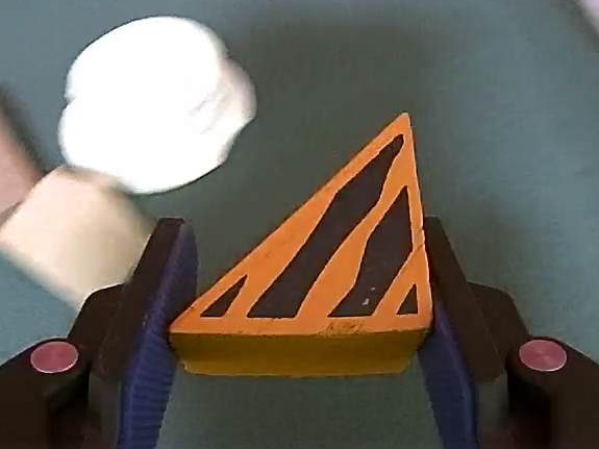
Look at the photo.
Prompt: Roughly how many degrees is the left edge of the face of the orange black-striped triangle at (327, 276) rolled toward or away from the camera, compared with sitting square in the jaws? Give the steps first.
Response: Normal (right, down, forward): [-0.03, -0.56, -0.83]
Line between the fingertips: [1.00, 0.00, 0.01]
Result: 2° away

